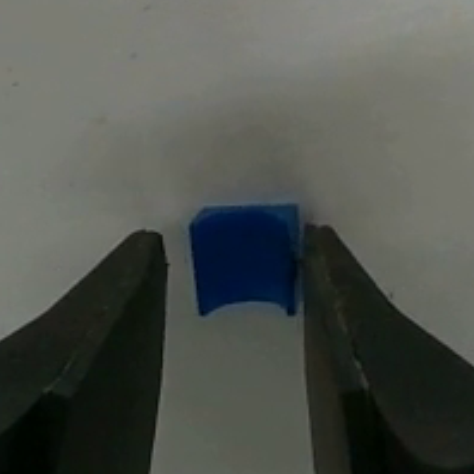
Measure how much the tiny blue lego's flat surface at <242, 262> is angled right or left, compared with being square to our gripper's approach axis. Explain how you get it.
Normal (right, down, forward): (-0.23, 0.27, -0.93)
Fingers: (0.01, -0.84, 0.55)
Result: 15 deg left
